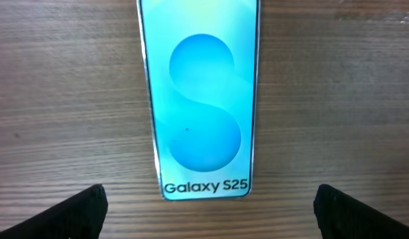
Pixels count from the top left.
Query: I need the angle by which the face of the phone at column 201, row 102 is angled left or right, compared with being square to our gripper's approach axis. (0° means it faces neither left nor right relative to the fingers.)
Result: right by 6 degrees
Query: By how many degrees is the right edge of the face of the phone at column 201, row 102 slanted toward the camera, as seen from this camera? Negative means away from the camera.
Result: -3
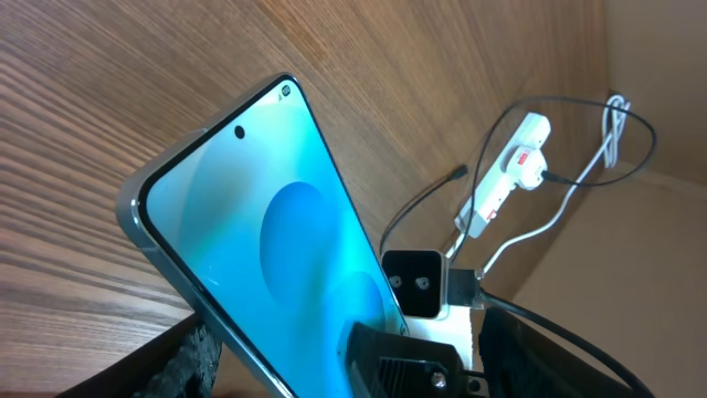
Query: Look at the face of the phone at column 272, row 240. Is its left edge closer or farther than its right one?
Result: closer
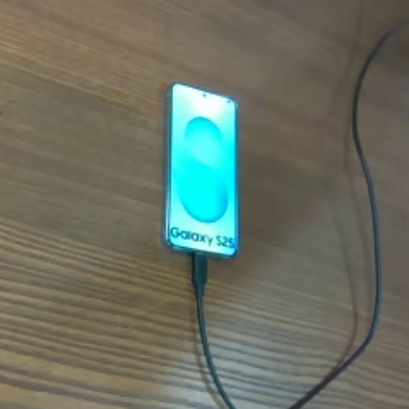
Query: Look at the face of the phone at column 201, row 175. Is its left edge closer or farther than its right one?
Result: closer
